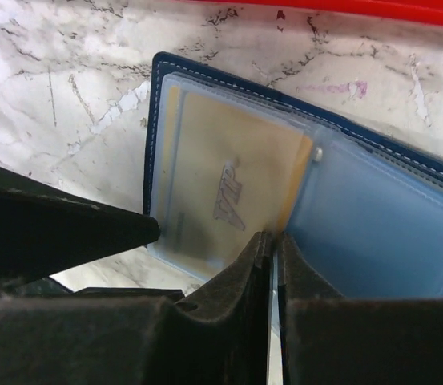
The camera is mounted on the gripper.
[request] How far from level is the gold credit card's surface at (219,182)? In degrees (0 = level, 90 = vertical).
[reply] 2 degrees
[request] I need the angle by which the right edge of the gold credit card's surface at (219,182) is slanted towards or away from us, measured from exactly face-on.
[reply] 34 degrees towards us
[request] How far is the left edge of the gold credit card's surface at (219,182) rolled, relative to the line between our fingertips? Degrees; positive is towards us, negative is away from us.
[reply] -21
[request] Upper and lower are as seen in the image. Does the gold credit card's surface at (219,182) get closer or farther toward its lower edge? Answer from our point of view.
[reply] farther
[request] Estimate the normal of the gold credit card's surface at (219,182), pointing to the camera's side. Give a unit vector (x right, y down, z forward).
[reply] (-0.53, 0.32, -0.79)
